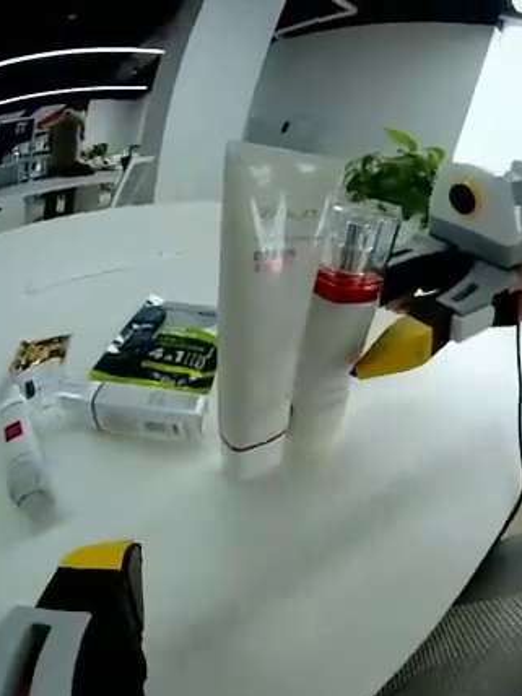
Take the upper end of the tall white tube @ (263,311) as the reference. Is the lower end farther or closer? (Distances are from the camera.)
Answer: farther
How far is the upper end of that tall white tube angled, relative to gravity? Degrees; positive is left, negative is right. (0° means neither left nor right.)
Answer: 1
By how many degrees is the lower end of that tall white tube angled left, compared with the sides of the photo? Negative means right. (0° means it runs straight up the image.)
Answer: 8
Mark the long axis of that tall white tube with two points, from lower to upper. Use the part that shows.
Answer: (249,479) and (293,148)
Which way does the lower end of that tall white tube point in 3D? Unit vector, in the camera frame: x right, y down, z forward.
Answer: [-0.09, 0.87, 0.48]
